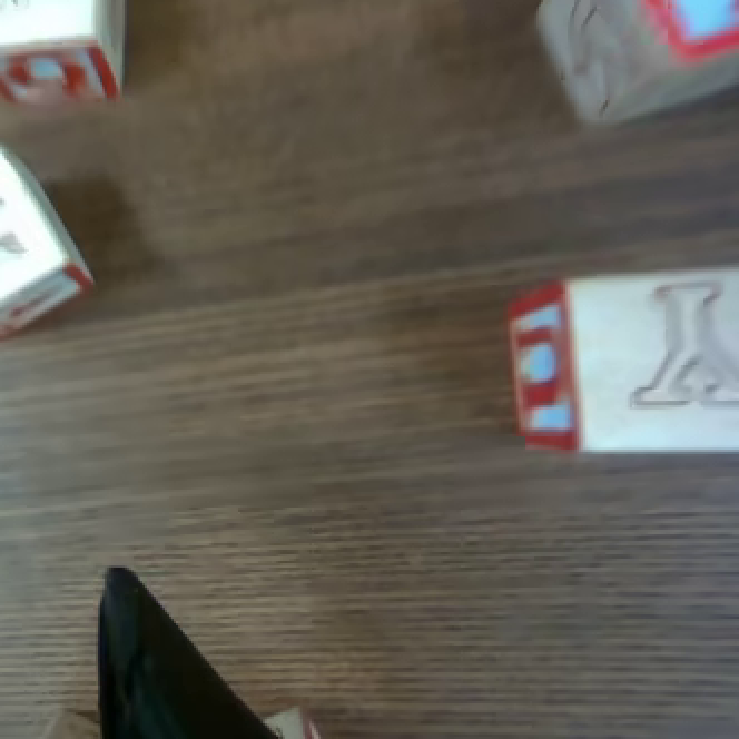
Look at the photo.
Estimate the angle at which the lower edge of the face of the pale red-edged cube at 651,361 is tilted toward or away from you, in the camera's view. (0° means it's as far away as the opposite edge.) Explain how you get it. Normal (right, down, forward): x=0.16, y=0.00, z=-0.99
Result: Toward by 1 degree.
